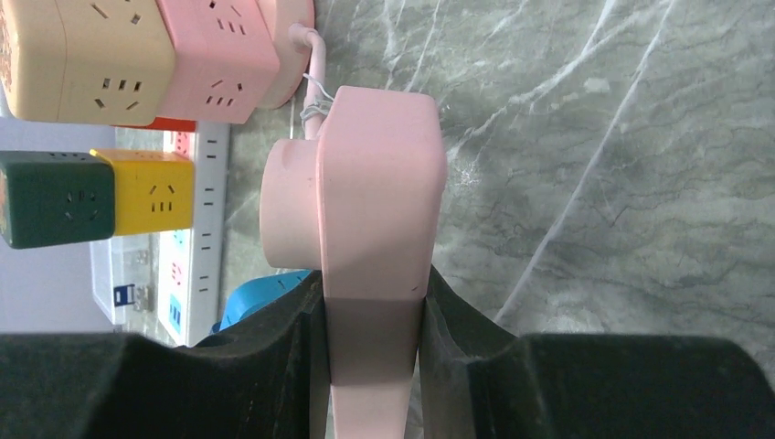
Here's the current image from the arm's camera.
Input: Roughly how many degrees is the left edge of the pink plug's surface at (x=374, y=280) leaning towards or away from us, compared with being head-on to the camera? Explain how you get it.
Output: Normal (right, down, forward): (-0.03, 0.59, -0.81)
Result: Away from us by 4 degrees
